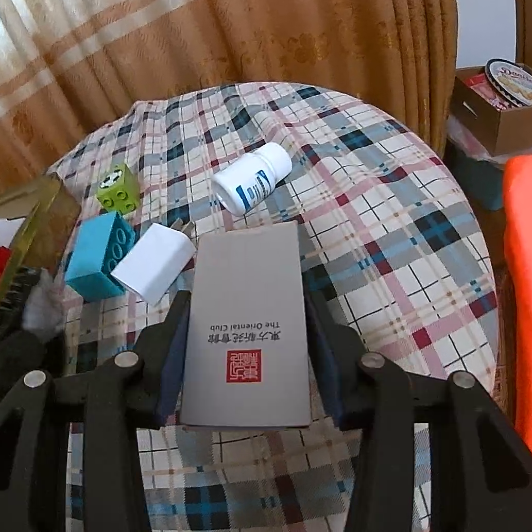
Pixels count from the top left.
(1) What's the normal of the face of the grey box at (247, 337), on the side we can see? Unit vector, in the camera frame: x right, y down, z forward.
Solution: [-0.12, -0.55, -0.83]
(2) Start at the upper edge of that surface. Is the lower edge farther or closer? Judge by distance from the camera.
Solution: closer
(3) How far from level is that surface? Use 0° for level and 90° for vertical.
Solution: 11 degrees
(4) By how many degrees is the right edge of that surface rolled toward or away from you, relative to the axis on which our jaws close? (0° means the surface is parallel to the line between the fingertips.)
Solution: toward by 10 degrees
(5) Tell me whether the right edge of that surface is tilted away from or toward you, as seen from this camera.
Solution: toward
